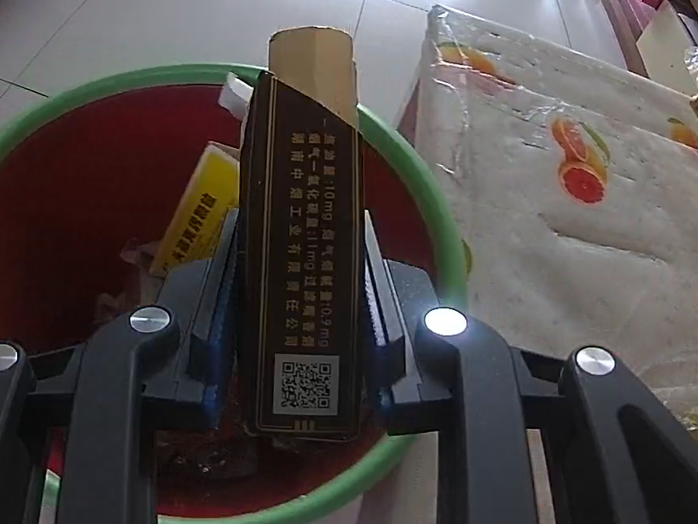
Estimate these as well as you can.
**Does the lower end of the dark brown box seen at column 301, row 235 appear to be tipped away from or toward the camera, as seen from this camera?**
toward the camera

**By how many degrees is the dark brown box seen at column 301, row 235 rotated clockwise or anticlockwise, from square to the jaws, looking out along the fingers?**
1° clockwise

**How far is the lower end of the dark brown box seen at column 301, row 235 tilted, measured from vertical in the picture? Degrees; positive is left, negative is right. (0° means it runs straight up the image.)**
1

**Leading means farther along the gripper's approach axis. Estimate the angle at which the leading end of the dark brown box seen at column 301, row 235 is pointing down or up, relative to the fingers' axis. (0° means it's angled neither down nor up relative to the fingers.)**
49° up

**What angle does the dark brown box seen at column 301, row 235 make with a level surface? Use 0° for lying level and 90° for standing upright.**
17°

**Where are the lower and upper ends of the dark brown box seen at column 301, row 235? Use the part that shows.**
column 298, row 440 and column 304, row 28

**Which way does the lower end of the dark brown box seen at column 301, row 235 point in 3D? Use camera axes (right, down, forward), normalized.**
(0.01, 0.99, -0.13)

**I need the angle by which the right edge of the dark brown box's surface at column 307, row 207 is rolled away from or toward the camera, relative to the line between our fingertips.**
4° toward the camera

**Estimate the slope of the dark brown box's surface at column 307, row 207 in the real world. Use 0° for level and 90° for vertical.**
20°

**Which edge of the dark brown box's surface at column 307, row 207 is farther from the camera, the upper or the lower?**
the upper edge

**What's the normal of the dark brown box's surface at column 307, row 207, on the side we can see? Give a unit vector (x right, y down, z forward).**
(0.05, -0.14, -0.99)

